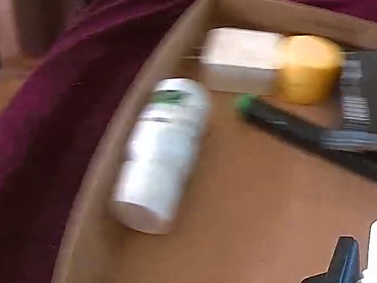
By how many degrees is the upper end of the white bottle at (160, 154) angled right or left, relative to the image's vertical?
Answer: right by 19 deg
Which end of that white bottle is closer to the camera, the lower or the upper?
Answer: the lower end
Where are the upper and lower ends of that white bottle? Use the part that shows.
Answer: (190, 79) and (138, 230)
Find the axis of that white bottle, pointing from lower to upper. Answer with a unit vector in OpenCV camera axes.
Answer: (0.29, -0.82, 0.49)
